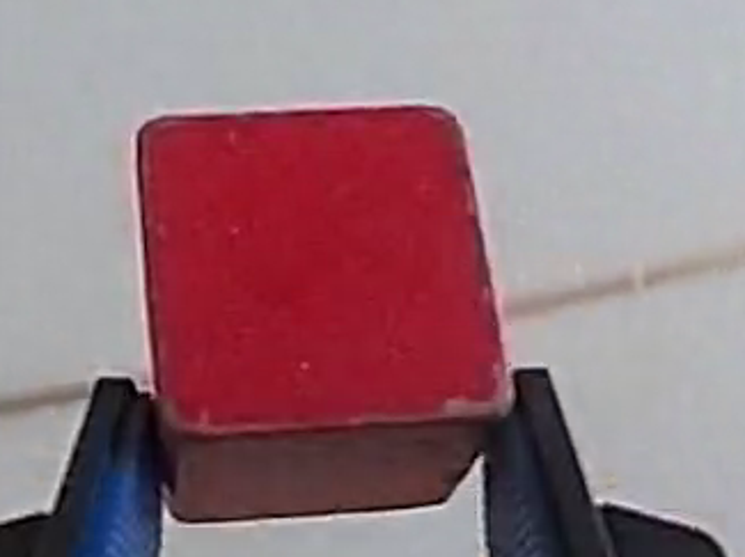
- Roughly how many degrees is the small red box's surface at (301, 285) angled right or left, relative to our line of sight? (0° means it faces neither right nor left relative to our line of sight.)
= 3° right
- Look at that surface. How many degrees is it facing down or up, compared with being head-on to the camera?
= 19° up
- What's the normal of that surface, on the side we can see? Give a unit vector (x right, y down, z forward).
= x=0.10, y=-0.33, z=-0.94
